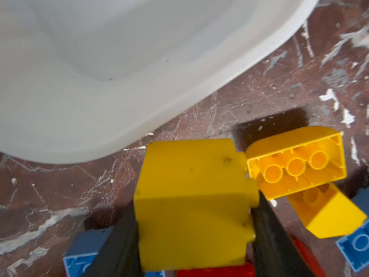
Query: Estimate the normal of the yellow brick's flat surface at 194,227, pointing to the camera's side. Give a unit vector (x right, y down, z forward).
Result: x=0.00, y=0.38, z=-0.92
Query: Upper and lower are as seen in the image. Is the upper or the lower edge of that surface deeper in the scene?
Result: The lower edge
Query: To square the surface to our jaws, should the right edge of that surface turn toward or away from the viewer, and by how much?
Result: Turn it 3° toward the viewer
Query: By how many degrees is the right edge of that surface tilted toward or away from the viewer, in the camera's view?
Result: 3° away from the viewer
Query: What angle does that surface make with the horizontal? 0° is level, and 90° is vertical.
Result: 4°
